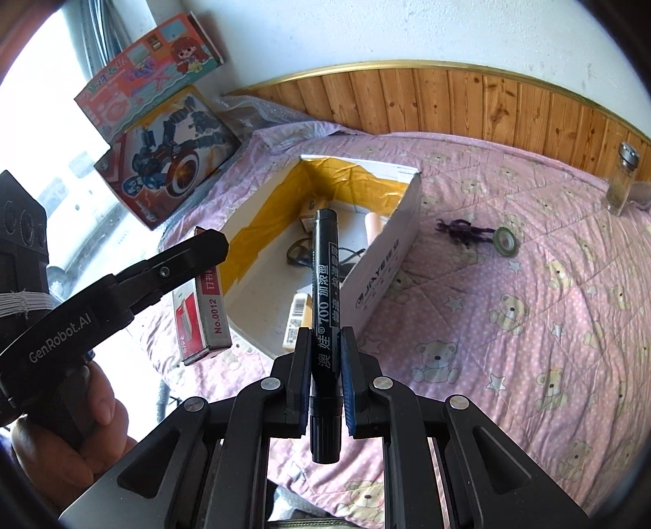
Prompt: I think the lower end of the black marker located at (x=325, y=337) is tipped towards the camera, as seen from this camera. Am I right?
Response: Yes.

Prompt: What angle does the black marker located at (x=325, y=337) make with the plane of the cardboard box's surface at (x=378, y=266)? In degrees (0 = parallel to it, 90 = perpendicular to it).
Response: 31°.

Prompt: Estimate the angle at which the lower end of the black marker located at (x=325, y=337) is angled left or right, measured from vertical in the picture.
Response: 0°.

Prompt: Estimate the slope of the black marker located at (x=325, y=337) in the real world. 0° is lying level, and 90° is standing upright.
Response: 12°.

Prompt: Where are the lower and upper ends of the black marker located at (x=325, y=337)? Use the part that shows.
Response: (x=324, y=464) and (x=325, y=208)

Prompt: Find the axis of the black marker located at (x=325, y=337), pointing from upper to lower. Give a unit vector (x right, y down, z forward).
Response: [0.00, 0.90, -0.44]

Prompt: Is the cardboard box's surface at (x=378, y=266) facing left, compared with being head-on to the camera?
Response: No.

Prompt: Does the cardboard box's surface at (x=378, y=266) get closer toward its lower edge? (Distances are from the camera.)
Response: No.

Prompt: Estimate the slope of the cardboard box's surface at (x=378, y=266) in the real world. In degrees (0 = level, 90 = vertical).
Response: 90°.

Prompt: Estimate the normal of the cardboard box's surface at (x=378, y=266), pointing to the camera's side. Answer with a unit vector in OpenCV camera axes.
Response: [0.80, 0.32, -0.52]

